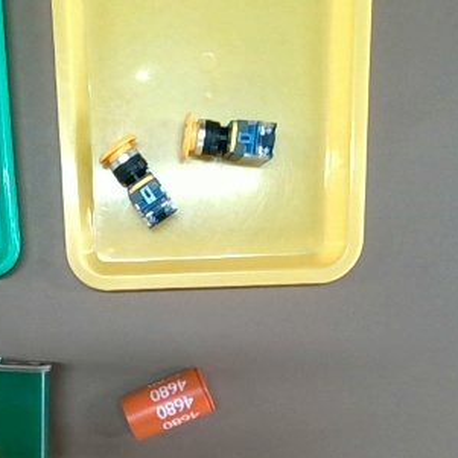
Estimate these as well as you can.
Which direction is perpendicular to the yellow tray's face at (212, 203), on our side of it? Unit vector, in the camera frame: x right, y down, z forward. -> x=0.14, y=-0.03, z=-0.99
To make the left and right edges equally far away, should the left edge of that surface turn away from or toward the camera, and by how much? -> turn it 6 deg away from the camera
